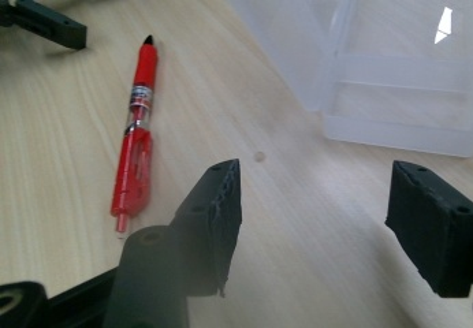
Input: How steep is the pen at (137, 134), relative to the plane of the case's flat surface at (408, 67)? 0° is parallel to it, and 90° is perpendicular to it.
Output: 0°
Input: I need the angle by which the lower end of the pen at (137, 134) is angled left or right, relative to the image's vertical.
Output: left by 6°
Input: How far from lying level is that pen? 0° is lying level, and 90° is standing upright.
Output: 0°
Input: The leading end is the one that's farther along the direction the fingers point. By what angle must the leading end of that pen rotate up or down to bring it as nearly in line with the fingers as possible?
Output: turn it down by 40°
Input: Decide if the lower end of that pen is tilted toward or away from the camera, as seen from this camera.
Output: toward
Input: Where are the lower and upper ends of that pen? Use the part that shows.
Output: (127, 231) and (149, 35)
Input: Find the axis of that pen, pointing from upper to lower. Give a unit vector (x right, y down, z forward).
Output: [0.09, 0.83, -0.55]
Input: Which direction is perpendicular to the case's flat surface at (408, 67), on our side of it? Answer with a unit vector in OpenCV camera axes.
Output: [-0.29, -0.51, -0.81]
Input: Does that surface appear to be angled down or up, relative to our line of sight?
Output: up
